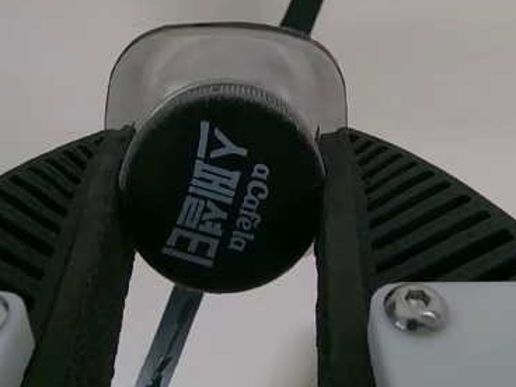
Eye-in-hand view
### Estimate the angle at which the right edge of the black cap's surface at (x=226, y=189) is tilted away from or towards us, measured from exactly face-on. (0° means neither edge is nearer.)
4° towards

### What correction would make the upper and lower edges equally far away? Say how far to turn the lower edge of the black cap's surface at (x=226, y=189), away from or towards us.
turn it 21° towards us

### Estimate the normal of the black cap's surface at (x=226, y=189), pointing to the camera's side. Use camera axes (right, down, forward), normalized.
(-0.01, 0.37, -0.93)

